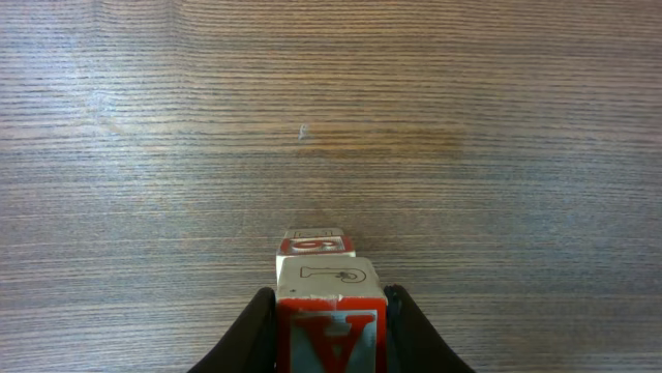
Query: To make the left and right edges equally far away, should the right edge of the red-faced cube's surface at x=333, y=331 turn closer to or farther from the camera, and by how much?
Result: turn it 4 degrees closer to the camera
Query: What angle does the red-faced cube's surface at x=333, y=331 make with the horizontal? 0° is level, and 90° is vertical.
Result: 4 degrees
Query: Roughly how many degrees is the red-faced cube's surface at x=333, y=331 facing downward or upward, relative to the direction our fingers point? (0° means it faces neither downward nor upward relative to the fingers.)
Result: 26 degrees up
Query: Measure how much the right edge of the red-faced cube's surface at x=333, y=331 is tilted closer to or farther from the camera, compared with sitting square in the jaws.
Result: 3 degrees farther
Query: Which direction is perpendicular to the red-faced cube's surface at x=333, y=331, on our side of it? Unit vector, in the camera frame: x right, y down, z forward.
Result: [0.05, 0.00, -1.00]
